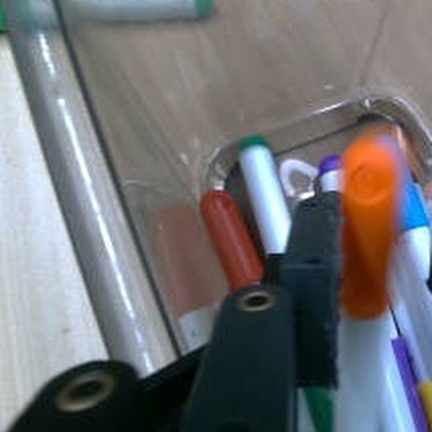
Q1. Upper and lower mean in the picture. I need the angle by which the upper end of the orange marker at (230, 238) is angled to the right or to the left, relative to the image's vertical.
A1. 25 deg left

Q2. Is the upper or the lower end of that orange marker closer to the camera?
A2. Lower

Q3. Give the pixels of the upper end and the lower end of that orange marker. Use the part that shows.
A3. (209, 191) and (252, 285)

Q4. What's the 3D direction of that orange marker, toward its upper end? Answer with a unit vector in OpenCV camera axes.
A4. [-0.39, -0.87, 0.31]

